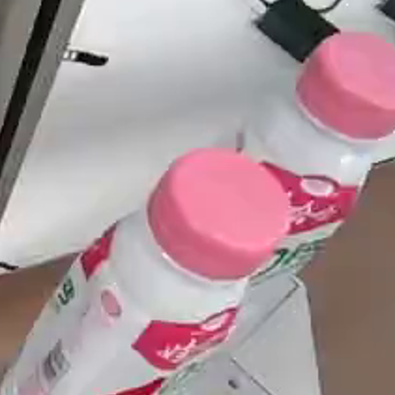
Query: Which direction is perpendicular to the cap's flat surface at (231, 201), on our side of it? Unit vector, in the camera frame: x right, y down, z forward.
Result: (0.41, -0.57, -0.71)
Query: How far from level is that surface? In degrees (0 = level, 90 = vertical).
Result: 2°
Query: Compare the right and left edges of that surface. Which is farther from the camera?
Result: The right edge
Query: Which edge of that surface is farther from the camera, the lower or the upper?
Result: The upper edge
